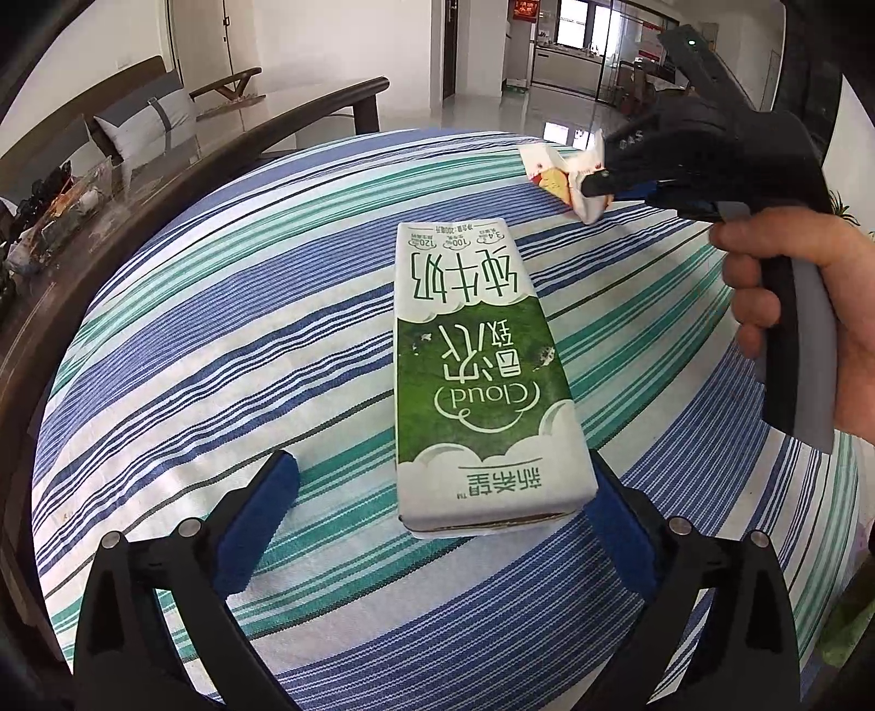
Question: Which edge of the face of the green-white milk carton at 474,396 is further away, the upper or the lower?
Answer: upper

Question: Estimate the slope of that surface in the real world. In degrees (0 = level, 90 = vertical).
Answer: 4°

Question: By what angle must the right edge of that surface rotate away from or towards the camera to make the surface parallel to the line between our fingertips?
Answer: turn it 3° away from the camera

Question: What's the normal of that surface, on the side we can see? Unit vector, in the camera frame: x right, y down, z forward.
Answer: [-0.03, -0.58, -0.81]

